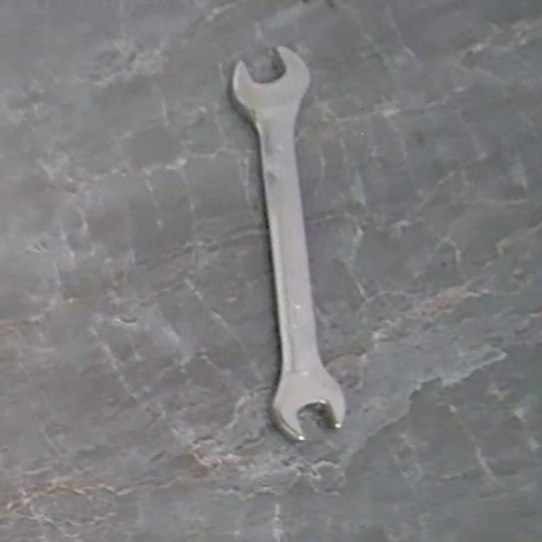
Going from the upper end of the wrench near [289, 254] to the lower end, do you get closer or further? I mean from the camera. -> closer
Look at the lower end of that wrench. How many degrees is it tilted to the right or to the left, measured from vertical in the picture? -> right by 6 deg
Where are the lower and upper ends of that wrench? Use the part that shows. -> [308, 438] and [267, 50]
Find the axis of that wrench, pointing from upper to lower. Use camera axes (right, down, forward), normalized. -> [0.17, 0.84, -0.51]
